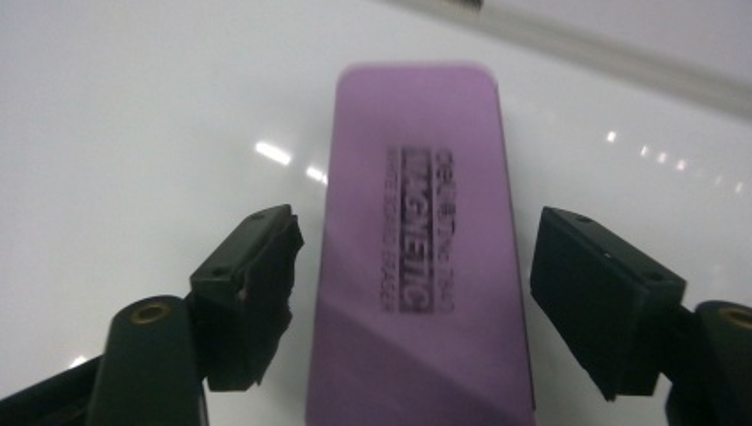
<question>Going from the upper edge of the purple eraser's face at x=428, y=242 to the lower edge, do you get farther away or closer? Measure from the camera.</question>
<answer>Closer.</answer>
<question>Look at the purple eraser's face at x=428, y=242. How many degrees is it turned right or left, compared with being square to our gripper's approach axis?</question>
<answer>7 deg left.</answer>
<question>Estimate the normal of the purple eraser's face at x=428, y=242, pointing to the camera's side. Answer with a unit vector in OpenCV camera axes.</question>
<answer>(-0.09, -0.39, -0.91)</answer>
